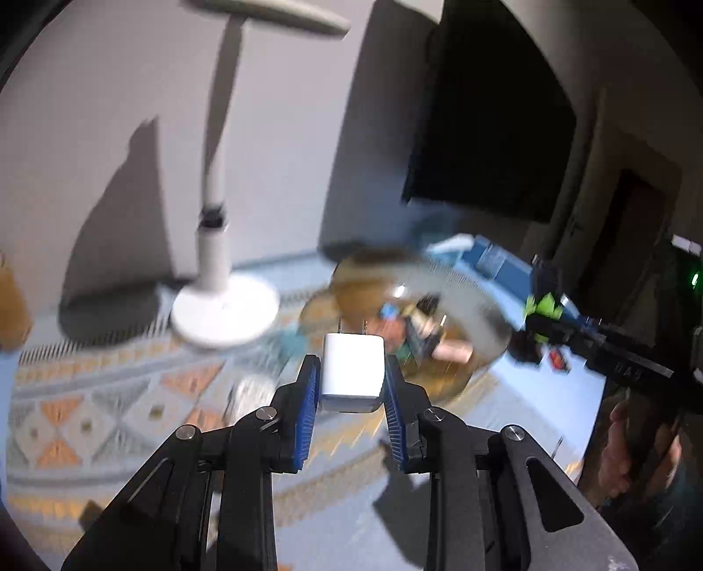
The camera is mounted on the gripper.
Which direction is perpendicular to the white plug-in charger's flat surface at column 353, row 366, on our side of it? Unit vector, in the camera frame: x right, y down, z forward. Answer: x=0.19, y=-0.62, z=-0.76
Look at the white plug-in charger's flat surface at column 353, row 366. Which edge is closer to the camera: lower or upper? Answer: The lower edge
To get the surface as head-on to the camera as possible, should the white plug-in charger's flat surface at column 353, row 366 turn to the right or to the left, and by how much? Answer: Turn it 12° to the left
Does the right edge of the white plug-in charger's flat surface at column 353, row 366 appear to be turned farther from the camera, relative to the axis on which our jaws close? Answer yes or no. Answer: Yes
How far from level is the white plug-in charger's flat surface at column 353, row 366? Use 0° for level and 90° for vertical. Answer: 17°
